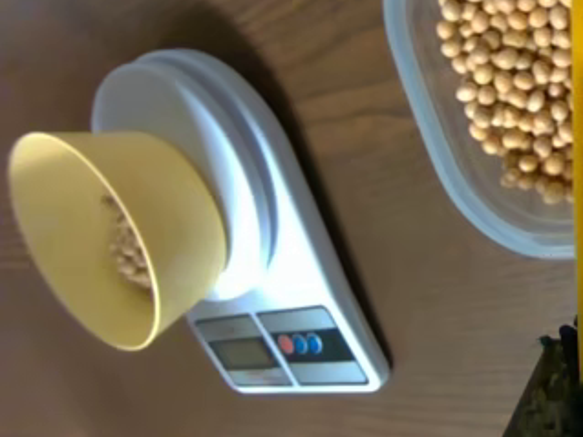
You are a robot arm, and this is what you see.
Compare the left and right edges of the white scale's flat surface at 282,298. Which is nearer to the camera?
the right edge

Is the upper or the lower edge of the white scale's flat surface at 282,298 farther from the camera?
the lower edge

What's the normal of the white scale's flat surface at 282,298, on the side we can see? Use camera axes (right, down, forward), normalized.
[-0.70, 0.45, -0.56]

